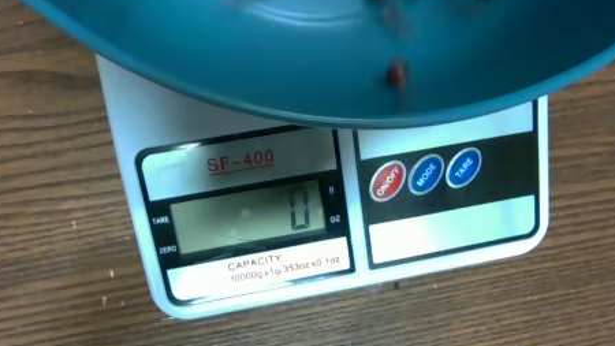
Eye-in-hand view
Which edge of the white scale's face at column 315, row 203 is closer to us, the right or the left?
the left edge
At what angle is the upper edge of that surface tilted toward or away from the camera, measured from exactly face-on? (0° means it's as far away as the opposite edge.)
toward the camera by 10°
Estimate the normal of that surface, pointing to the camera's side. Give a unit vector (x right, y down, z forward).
x=0.14, y=0.10, z=-0.98
